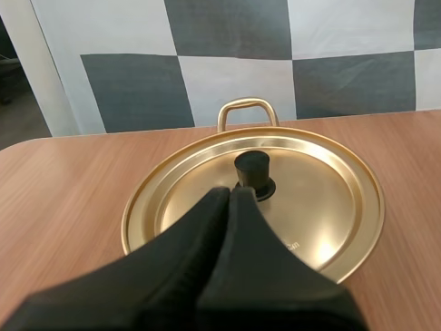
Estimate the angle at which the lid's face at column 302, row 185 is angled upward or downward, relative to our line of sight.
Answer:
upward by 50 deg
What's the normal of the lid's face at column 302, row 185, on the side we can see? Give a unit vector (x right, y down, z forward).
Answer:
x=-0.14, y=-0.80, z=-0.58
